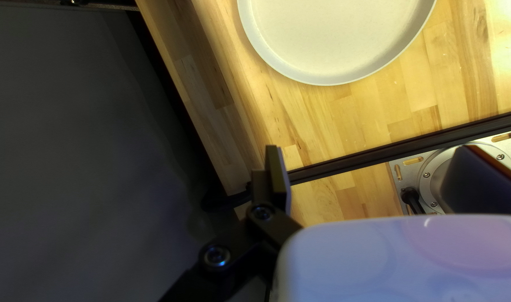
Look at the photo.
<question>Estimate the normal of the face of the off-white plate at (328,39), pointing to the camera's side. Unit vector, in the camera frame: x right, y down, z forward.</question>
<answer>(-0.16, 0.39, -0.91)</answer>
